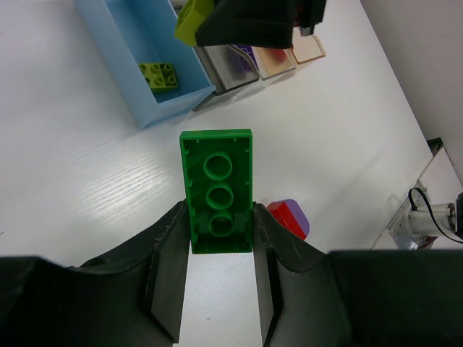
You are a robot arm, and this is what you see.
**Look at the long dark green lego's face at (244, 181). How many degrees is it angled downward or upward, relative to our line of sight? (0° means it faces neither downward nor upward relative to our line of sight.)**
23 degrees down.

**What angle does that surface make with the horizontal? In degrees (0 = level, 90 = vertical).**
46 degrees.

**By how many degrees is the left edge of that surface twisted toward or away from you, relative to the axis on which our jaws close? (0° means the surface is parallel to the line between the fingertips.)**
0 degrees.

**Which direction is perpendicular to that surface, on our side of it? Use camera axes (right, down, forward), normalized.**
x=-0.01, y=0.37, z=-0.93

